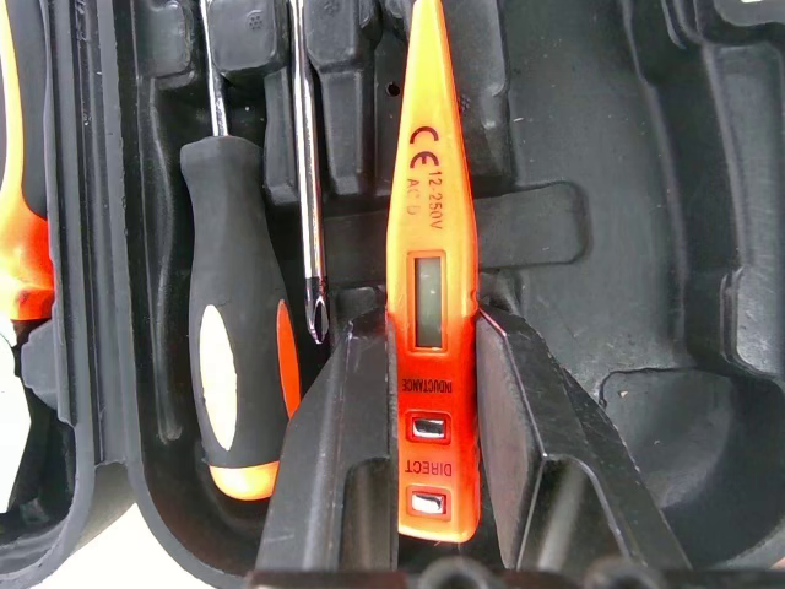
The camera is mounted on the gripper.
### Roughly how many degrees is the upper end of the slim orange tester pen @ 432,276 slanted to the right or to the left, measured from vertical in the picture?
left by 1 deg

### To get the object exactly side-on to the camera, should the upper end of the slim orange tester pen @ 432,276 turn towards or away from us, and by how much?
turn it towards us by 6 deg

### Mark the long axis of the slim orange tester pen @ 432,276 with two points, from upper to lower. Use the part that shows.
425,0 and 439,542

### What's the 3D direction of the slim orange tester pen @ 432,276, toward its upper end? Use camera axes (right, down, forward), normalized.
x=-0.02, y=-1.00, z=0.05

